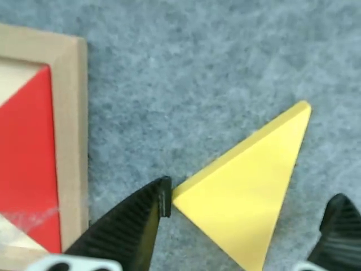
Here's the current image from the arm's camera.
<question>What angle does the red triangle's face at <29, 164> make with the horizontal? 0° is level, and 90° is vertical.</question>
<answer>1°</answer>
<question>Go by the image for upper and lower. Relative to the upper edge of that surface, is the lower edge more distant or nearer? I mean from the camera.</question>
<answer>More distant</answer>
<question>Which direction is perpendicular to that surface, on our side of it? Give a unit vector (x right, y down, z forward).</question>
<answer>x=-0.03, y=0.41, z=-0.91</answer>
